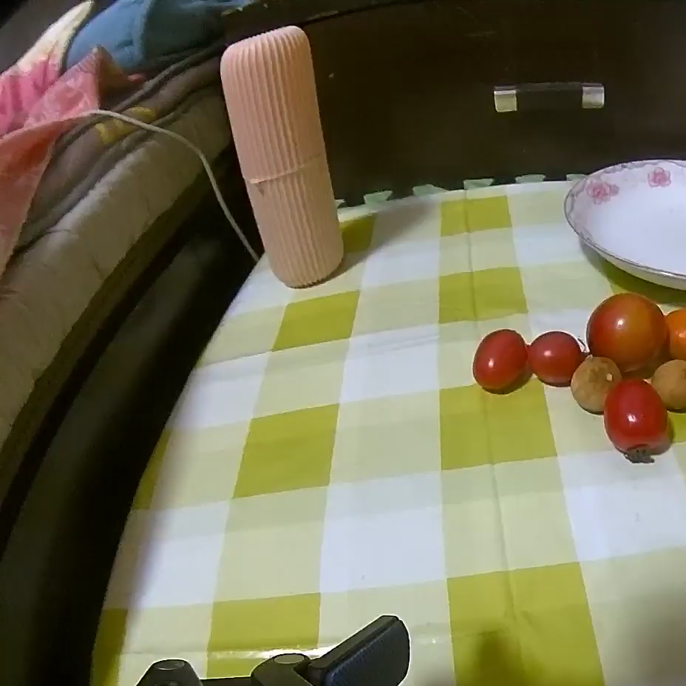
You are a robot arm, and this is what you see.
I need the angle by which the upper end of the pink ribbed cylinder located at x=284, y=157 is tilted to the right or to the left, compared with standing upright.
Right by 3 degrees
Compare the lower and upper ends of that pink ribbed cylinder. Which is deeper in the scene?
Lower
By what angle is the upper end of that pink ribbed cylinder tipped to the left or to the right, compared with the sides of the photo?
Left by 10 degrees
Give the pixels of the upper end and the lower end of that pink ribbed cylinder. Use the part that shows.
x=267, y=31 and x=312, y=284
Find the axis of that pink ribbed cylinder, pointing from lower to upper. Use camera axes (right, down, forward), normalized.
x=-0.23, y=-0.77, z=-0.60
